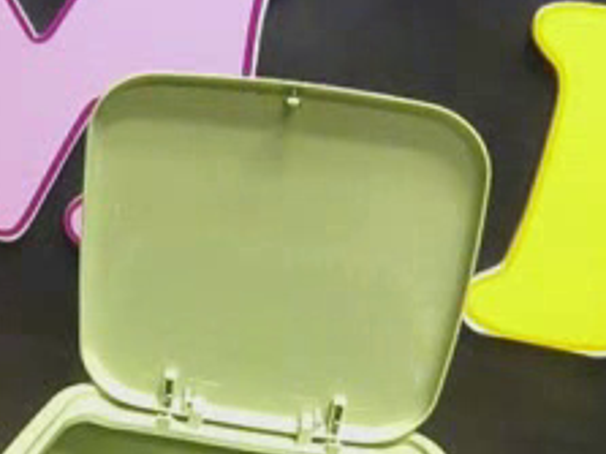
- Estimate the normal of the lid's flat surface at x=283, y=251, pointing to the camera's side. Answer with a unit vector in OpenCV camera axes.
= x=-0.03, y=0.21, z=-0.98
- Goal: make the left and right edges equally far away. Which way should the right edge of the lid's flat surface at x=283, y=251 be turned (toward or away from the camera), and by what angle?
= Turn it 3° away from the camera.
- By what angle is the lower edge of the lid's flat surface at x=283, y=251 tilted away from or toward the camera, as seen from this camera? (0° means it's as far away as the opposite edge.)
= 14° away.
